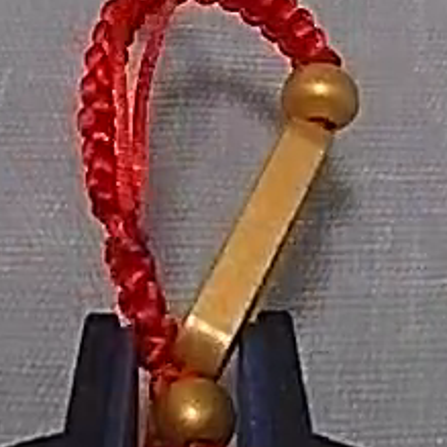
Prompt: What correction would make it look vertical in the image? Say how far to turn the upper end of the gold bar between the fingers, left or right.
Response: turn it left by 26 degrees

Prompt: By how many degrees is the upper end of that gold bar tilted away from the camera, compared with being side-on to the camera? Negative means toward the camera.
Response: 35

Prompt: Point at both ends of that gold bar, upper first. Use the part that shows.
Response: (312, 120) and (191, 371)

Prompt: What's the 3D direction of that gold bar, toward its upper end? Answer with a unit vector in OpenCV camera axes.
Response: (0.37, -0.73, 0.57)

